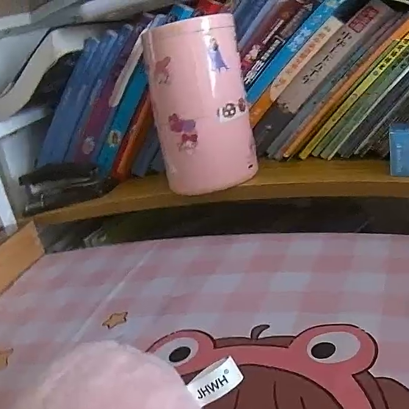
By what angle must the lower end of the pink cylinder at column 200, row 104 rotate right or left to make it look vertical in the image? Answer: Turn it 7 degrees left.
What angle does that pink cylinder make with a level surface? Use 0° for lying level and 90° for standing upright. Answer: 87 degrees.
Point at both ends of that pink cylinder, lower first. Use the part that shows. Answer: column 212, row 191 and column 191, row 18
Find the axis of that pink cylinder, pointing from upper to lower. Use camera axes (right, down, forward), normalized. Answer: x=0.17, y=0.94, z=0.28
